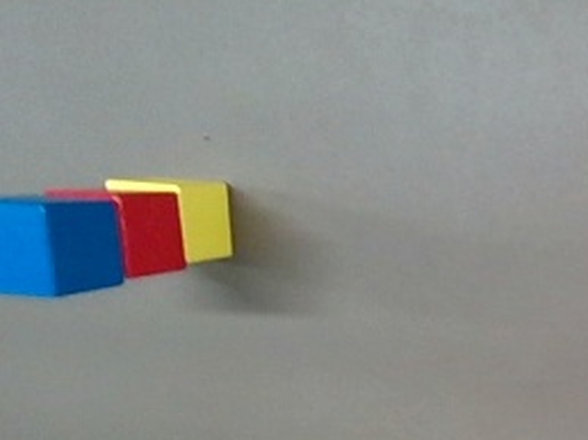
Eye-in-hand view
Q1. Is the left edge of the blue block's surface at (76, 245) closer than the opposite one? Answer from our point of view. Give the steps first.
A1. Normal (right, down, forward): (0.87, -0.01, -0.49)
Result: yep

